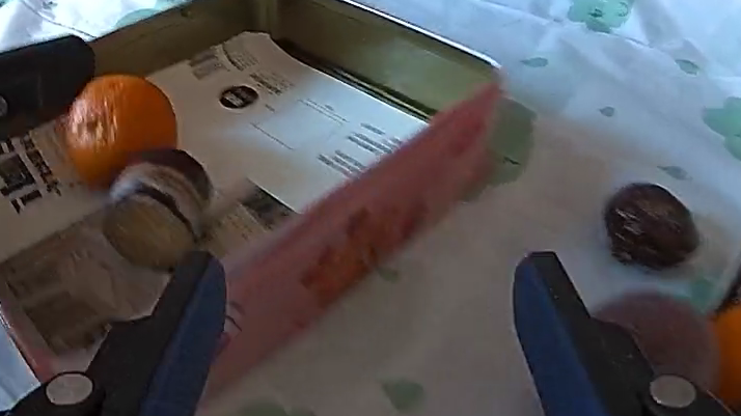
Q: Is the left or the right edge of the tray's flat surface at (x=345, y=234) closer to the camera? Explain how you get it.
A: Normal (right, down, forward): (0.75, 0.43, -0.51)
Result: The left edge.
